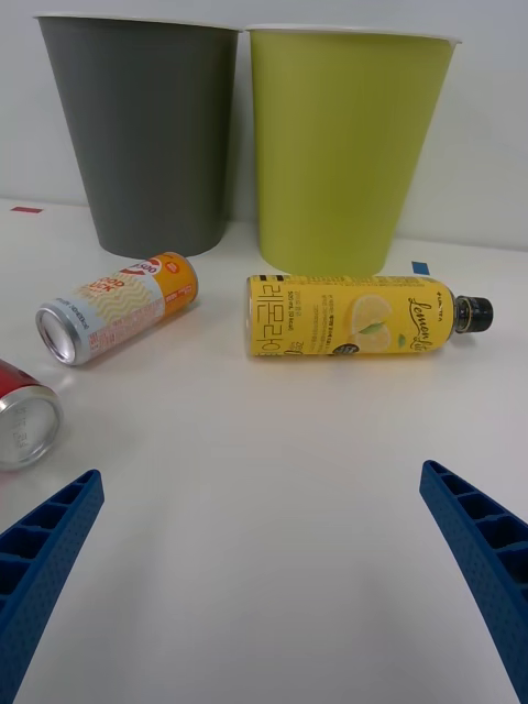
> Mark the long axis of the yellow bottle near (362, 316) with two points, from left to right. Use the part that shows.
(246, 315) and (492, 317)
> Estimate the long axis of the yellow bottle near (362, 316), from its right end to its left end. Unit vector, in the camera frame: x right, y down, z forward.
x=-0.99, y=0.00, z=-0.14
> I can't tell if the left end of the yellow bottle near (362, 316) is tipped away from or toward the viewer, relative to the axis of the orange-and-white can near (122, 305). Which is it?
Away from the viewer.
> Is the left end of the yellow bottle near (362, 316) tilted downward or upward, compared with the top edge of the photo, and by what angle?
1° upward.
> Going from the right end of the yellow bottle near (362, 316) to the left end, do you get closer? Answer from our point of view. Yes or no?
Yes.
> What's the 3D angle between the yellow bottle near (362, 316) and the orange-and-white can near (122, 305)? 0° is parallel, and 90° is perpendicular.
49°.
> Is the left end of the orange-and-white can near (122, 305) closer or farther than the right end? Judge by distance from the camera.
Closer.
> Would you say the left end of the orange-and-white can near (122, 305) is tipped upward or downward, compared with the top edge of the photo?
Downward.
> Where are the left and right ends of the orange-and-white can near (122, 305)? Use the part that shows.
(45, 344) and (193, 269)
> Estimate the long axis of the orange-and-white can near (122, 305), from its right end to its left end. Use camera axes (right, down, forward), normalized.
x=-0.56, y=0.46, z=-0.69
